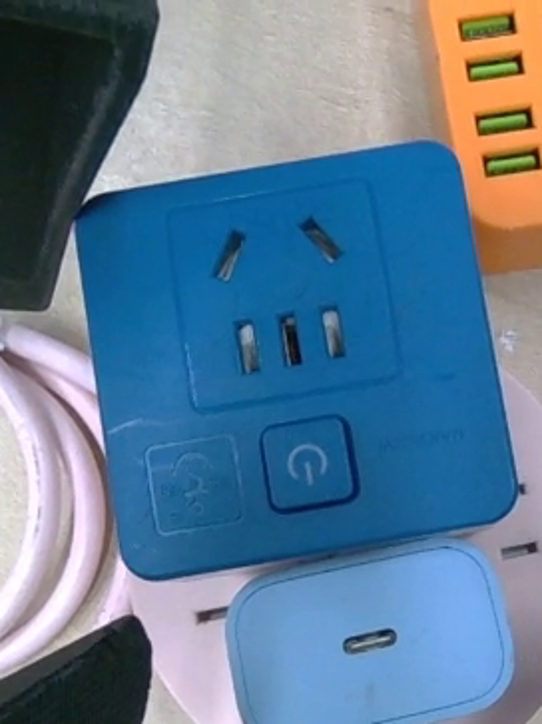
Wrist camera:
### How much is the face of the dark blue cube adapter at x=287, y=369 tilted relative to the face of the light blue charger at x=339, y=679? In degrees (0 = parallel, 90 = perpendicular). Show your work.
Normal (right, down, forward): [-0.16, -0.19, -0.97]
Other normal: [-0.13, -0.26, -0.96]
Result: 4 deg

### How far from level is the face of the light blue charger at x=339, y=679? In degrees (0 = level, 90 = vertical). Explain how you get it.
Normal (right, down, forward): [-0.13, -0.26, -0.96]
Up: [-0.18, -0.20, -0.96]
Result: 4 deg

